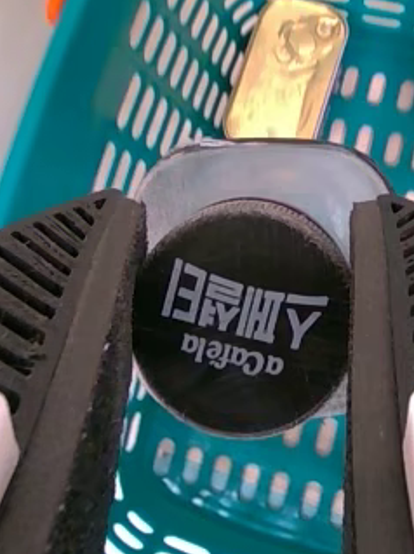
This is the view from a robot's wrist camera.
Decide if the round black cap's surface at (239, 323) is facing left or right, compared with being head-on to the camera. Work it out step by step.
Normal (right, down, forward): (-0.19, 0.19, -0.96)
Result: Left.
